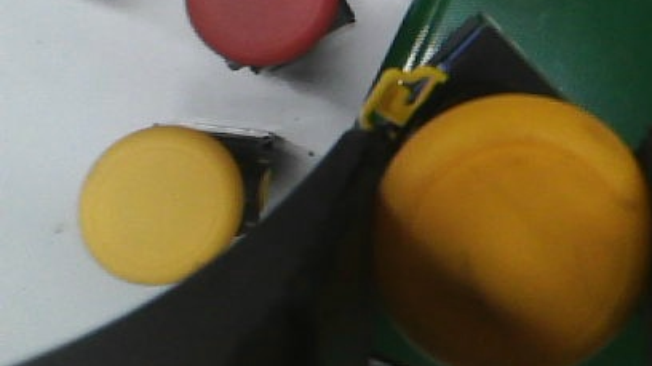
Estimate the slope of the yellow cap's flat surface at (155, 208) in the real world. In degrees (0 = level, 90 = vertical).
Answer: 1°
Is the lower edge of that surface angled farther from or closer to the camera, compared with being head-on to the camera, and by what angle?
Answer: 7° farther
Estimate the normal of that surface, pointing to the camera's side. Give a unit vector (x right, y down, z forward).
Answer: [-0.06, 0.10, -0.99]
